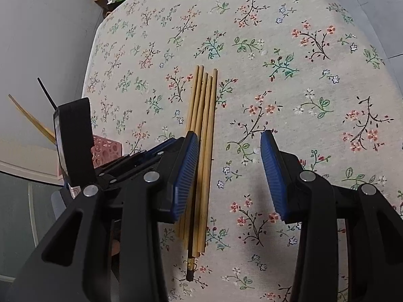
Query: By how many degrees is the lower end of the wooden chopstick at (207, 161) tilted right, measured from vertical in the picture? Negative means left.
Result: -5
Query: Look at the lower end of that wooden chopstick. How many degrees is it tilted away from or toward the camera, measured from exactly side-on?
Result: toward the camera by 2 deg
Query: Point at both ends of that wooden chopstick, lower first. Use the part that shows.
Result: (201, 252) and (216, 68)
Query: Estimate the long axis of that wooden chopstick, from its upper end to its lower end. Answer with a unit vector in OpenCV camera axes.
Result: (-0.10, 0.99, -0.07)
